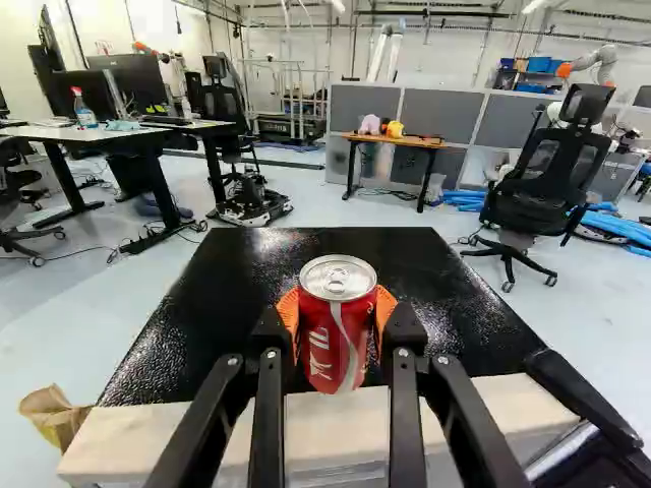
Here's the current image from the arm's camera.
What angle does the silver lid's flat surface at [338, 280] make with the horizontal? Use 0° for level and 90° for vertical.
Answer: 2 degrees
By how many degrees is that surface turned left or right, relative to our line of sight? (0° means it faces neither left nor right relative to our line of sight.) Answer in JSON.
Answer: {"direction": "right", "degrees": 3}
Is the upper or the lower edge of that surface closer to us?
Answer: The lower edge
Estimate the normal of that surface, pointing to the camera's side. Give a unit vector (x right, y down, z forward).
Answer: (0.00, -0.87, -0.49)
